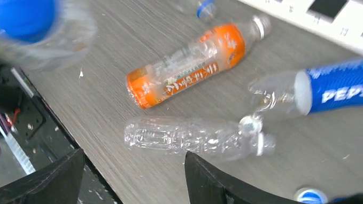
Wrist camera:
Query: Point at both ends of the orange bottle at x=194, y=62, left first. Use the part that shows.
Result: x=132, y=97 and x=269, y=20
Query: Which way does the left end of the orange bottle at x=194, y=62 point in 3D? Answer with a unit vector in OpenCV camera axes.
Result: (-0.89, 0.46, 0.06)
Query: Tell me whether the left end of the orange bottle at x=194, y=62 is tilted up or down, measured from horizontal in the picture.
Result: Down.
